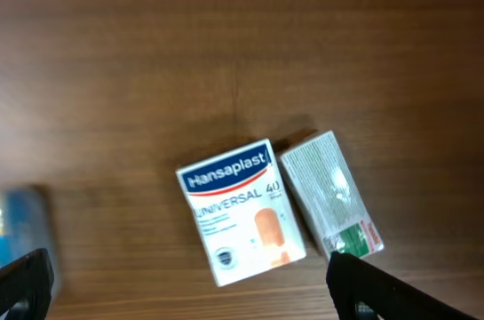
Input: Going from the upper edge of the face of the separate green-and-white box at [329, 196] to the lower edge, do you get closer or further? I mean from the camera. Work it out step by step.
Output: Normal (right, down, forward): (0.16, 0.09, -0.98)
Result: further
